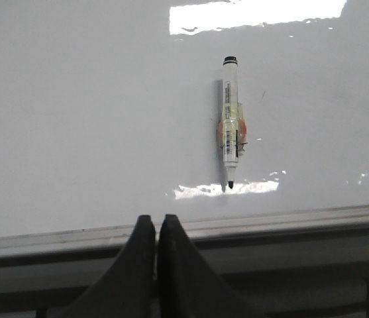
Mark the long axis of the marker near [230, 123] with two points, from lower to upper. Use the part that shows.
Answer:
[231, 188] and [230, 56]
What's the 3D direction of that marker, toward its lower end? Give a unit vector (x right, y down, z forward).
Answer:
[-0.02, 0.99, -0.12]
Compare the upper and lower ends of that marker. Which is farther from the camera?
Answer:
the upper end
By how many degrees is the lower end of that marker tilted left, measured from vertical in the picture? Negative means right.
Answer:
0
